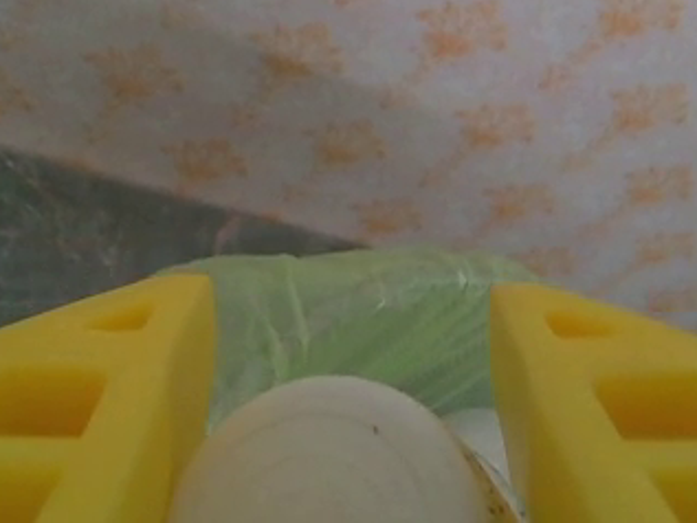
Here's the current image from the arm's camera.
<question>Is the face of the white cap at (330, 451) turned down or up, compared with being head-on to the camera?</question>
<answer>up</answer>
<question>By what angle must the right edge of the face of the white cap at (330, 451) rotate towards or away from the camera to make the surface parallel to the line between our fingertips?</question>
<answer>turn it towards the camera by 5°</answer>
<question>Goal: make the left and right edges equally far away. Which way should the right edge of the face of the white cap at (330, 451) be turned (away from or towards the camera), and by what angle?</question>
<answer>turn it towards the camera by 4°</answer>
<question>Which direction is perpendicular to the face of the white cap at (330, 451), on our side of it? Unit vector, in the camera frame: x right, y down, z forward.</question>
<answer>x=0.07, y=-0.54, z=-0.84</answer>
